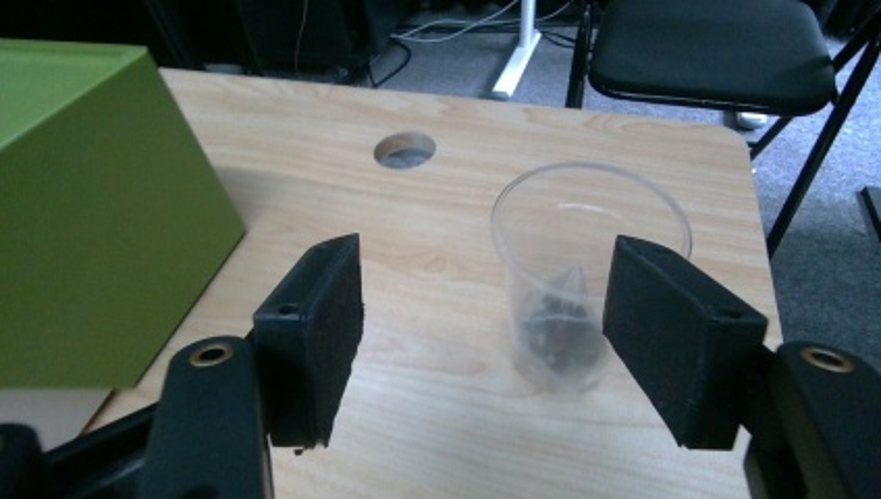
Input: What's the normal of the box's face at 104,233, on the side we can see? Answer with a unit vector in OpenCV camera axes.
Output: (0.96, 0.14, -0.22)
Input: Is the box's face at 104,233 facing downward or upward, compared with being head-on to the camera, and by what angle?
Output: 9° downward
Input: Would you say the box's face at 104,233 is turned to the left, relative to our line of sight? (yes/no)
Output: no
